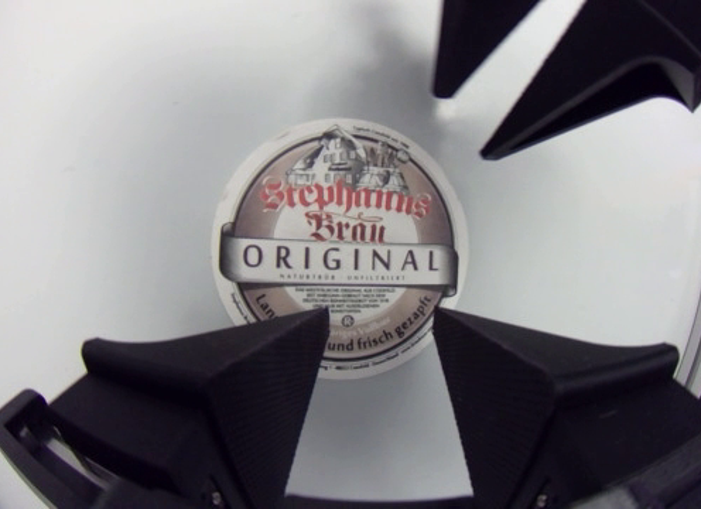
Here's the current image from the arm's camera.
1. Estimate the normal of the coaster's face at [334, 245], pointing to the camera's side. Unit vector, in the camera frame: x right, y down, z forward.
[0.16, -0.01, -0.99]
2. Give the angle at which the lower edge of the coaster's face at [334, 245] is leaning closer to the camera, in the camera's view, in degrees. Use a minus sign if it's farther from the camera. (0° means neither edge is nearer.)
2
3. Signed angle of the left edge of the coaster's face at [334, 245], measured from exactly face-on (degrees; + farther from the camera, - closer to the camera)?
-6
